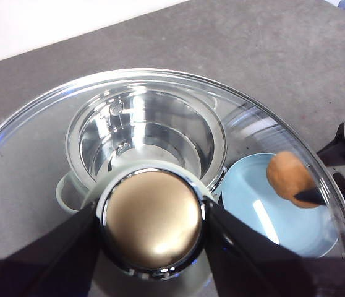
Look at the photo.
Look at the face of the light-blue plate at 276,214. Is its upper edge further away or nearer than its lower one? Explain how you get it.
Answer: Normal (right, down, forward): x=0.05, y=-0.57, z=-0.82
Result: Further away
